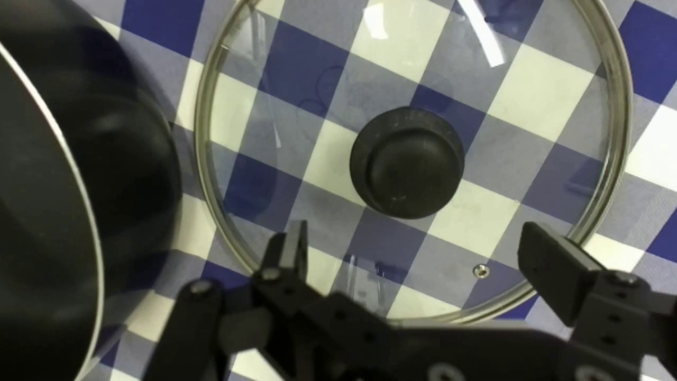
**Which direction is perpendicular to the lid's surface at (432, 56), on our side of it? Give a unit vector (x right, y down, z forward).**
[-0.07, 0.29, -0.95]

